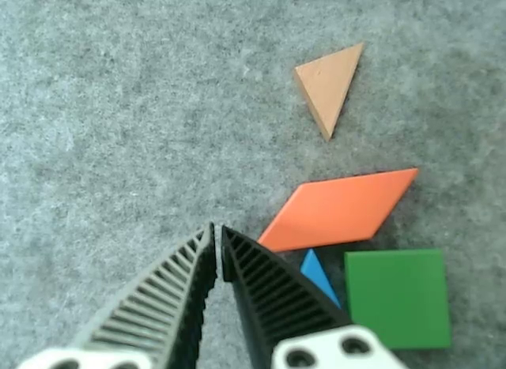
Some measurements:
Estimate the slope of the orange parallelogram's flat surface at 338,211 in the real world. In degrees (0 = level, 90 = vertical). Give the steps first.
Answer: Normal (right, down, forward): [-0.06, -0.23, -0.97]
Up: [-0.06, -0.18, -0.98]
Result: 3°
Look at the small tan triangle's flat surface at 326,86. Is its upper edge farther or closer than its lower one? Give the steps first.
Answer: Normal (right, down, forward): [-0.05, -0.21, -0.98]
Result: Farther
